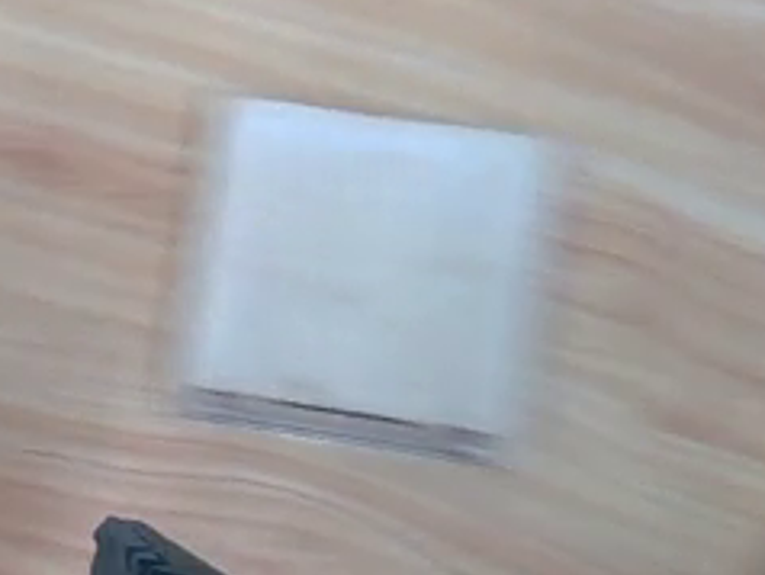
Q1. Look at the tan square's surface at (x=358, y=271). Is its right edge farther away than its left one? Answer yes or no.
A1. yes

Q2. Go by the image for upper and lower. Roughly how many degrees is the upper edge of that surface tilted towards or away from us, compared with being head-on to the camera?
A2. away from us by 8 deg

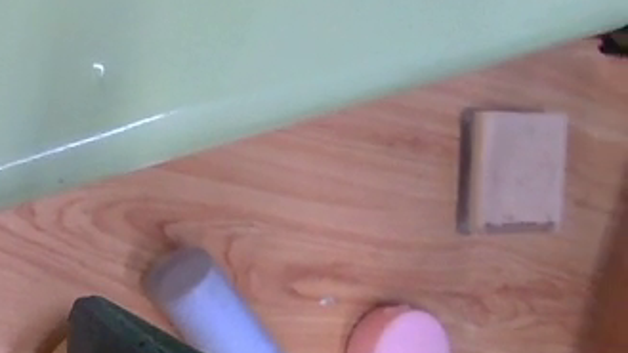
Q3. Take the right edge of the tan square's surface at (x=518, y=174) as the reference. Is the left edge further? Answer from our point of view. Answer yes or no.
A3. no

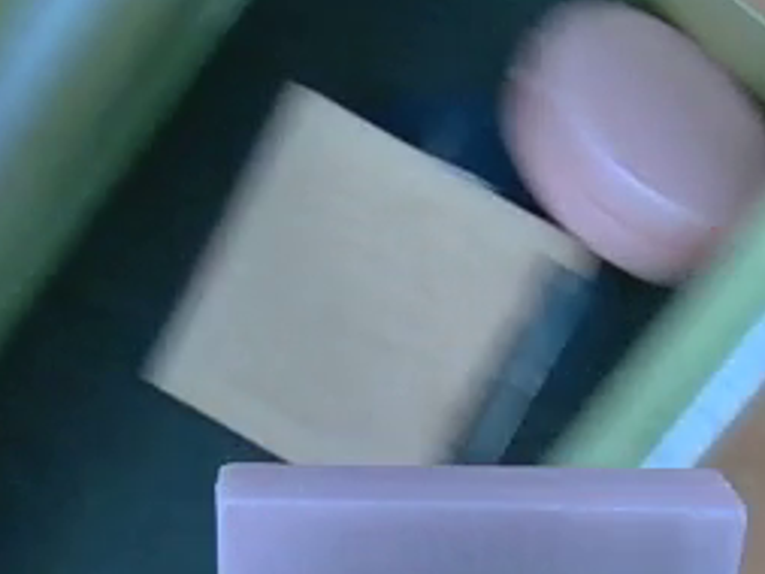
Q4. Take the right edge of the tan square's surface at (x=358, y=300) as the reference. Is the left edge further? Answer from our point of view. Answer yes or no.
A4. yes

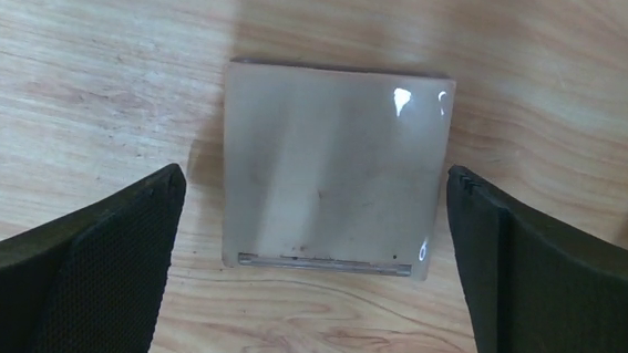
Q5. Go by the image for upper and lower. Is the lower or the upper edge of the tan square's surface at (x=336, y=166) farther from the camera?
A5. the lower edge

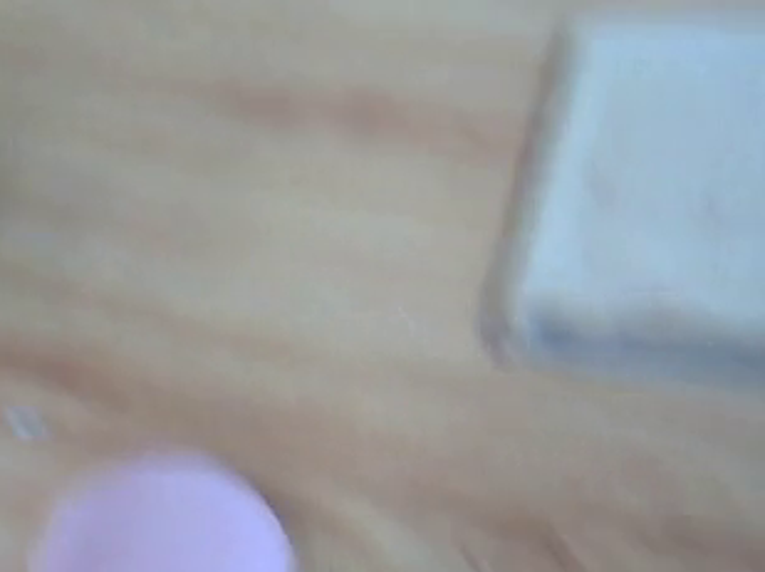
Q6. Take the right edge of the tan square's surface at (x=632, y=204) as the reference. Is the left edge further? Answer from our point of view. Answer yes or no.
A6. no

